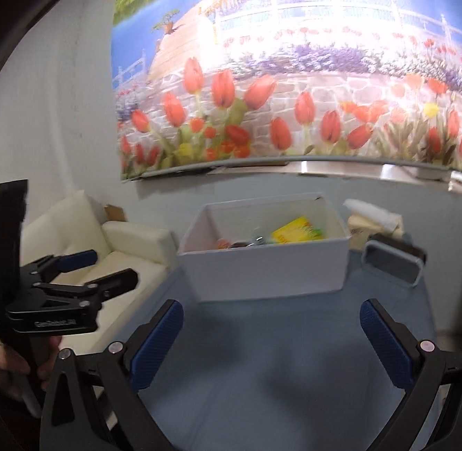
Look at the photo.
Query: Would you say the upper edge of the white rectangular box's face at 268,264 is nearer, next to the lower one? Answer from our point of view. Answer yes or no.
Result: Yes
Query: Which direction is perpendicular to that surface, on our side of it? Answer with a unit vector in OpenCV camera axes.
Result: x=-0.12, y=0.49, z=-0.86
